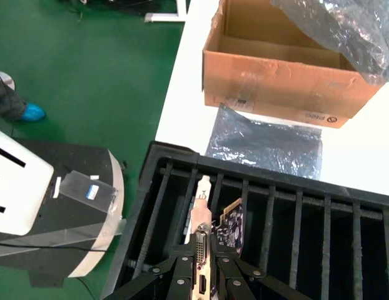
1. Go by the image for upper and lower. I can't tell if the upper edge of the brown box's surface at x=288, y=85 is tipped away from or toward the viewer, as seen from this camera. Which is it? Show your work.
Normal (right, down, forward): (-0.23, 0.89, -0.40)
Result: Toward.
